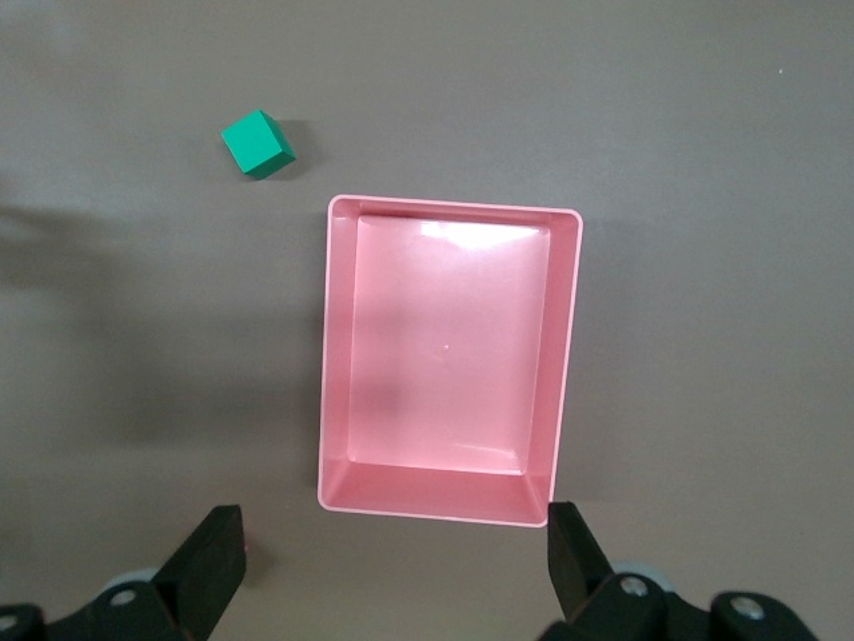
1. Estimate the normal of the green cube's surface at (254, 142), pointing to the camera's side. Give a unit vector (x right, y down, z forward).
x=-0.06, y=0.25, z=-0.97
